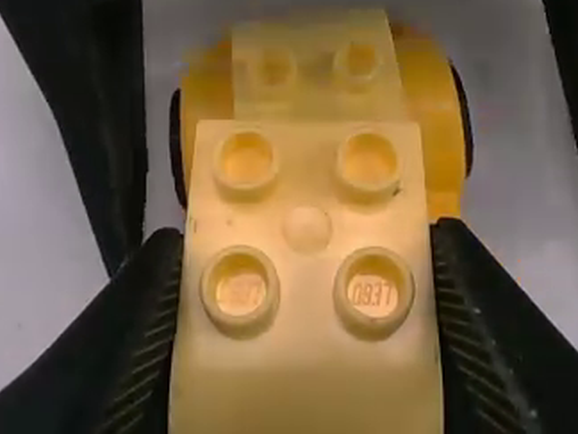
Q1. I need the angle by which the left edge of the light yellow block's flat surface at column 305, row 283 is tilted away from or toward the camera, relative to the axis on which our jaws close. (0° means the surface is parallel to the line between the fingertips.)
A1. Away by 2°.

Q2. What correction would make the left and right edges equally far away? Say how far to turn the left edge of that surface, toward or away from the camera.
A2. Turn it toward the camera by 3°.

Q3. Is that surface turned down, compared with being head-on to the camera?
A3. No.

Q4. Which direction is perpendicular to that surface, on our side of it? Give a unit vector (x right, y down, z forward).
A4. x=-0.06, y=-0.37, z=-0.93

